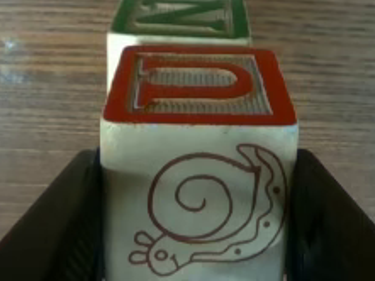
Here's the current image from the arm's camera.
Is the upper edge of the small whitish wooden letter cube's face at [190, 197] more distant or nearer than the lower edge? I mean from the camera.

nearer

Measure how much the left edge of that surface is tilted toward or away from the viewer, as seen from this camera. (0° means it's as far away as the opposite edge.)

1° toward the viewer

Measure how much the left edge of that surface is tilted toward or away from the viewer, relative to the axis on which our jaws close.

2° toward the viewer

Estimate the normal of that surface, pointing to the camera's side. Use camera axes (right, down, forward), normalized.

[0.01, 0.50, -0.86]

